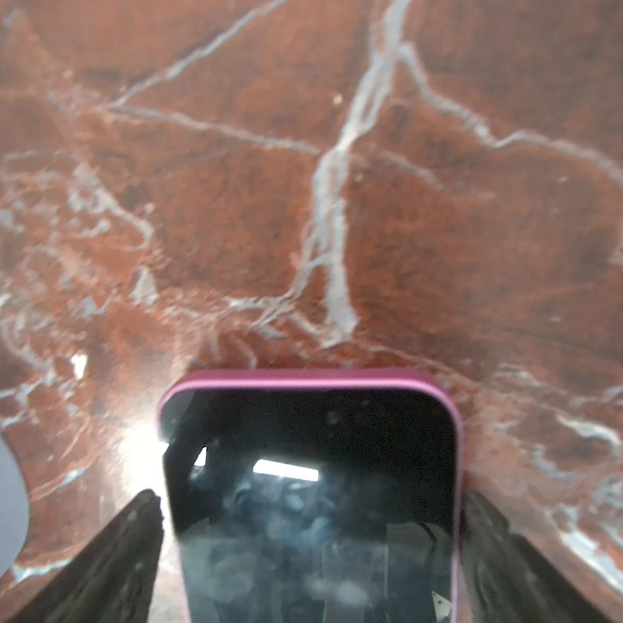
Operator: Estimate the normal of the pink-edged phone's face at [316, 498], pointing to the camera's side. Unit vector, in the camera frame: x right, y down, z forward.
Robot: [-0.08, 0.26, -0.96]
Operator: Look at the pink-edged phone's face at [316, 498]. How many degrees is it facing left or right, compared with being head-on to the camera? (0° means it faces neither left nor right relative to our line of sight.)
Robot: Left by 5 degrees
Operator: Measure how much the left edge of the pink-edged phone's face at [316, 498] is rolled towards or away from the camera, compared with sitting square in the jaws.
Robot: Away by 5 degrees
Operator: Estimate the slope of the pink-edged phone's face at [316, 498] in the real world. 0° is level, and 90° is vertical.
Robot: 1 degree
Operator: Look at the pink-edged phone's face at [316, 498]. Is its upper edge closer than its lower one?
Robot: Yes
